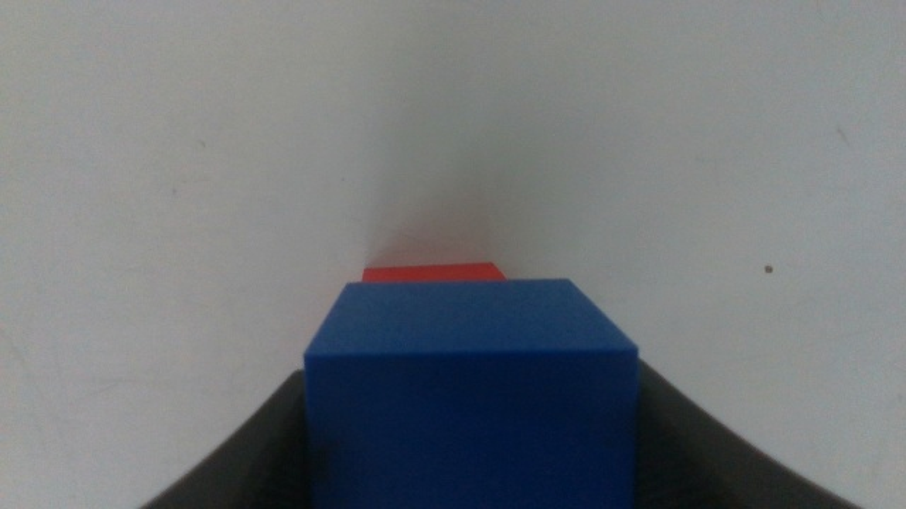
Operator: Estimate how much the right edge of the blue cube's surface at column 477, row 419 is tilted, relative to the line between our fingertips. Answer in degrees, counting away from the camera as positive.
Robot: 2
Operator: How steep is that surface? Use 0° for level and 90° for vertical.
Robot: 3 degrees
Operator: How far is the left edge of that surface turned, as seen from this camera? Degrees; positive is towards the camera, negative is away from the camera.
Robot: 3
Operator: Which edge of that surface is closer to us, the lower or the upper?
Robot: The upper edge
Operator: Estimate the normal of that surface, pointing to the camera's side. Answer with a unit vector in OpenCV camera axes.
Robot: (0.02, 0.11, -0.99)
